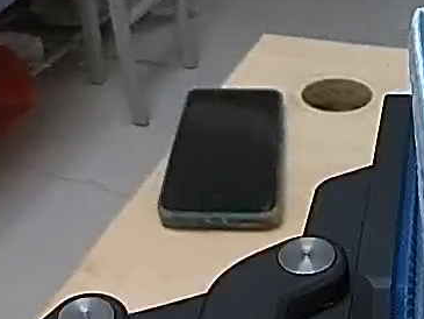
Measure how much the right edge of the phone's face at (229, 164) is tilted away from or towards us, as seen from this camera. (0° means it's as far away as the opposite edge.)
Towards us by 7 degrees.

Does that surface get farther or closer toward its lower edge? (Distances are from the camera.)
Closer.

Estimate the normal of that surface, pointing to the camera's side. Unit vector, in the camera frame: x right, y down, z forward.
[-0.08, -0.83, -0.56]

